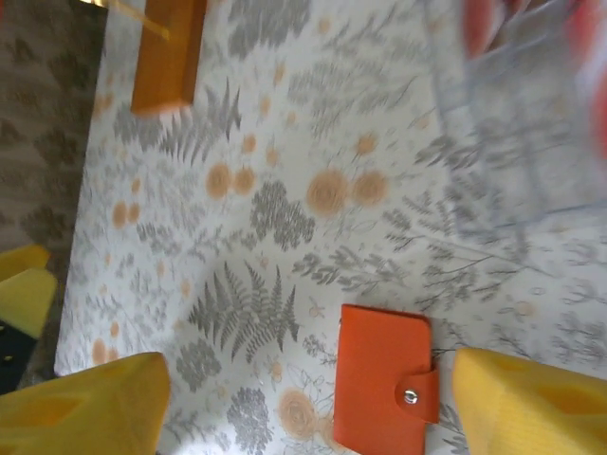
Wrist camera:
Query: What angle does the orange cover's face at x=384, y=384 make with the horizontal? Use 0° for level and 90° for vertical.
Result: 2°
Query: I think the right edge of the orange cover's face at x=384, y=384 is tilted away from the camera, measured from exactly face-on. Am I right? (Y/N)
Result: N
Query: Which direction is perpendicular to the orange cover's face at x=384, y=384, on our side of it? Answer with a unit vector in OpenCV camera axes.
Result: [-0.62, -0.12, -0.78]
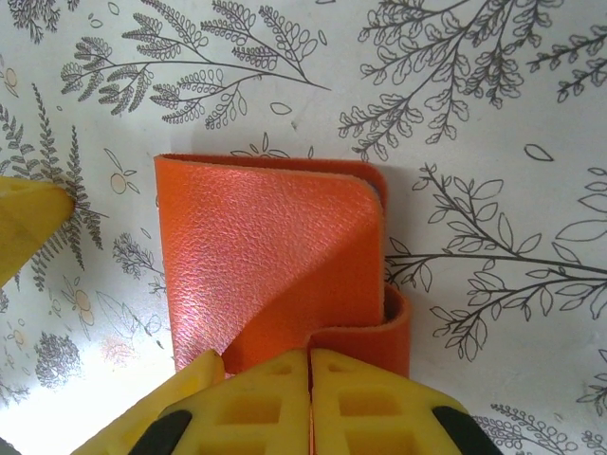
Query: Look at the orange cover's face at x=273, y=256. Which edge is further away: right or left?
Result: left
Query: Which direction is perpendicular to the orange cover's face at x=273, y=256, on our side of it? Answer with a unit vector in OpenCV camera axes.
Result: [-0.46, 0.29, -0.84]
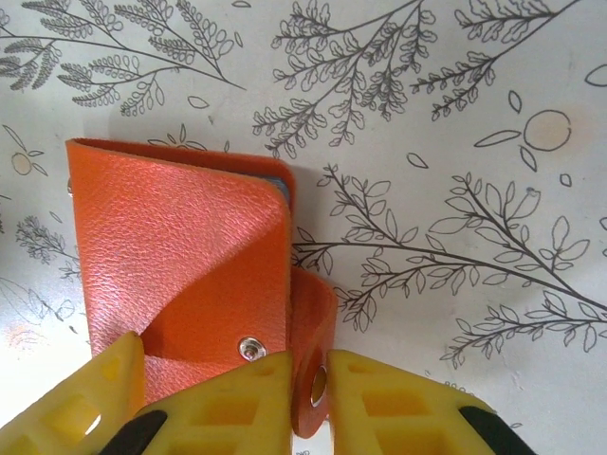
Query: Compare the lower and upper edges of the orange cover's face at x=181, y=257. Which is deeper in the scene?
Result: lower
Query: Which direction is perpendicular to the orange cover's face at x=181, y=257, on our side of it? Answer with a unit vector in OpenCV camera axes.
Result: [-0.33, 0.29, -0.90]
